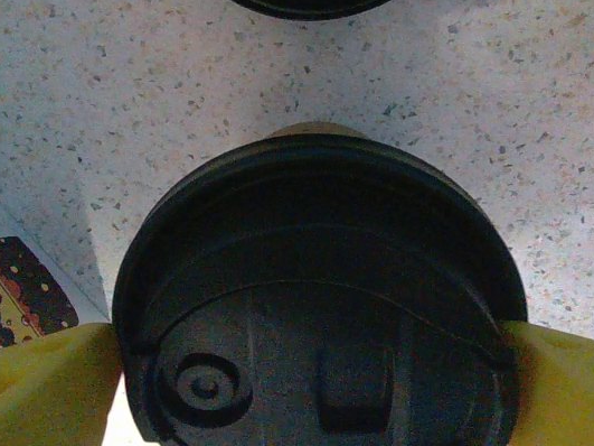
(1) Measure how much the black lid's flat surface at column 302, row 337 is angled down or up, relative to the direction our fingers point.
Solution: 6 degrees up.
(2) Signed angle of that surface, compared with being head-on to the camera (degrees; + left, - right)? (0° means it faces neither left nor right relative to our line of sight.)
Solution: 6
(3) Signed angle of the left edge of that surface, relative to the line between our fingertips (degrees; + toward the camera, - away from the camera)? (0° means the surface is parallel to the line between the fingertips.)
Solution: -5
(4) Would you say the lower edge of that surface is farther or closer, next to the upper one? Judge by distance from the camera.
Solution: Farther.
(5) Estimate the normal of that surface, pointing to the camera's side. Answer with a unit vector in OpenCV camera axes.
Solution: (-0.08, 0.44, -0.90)
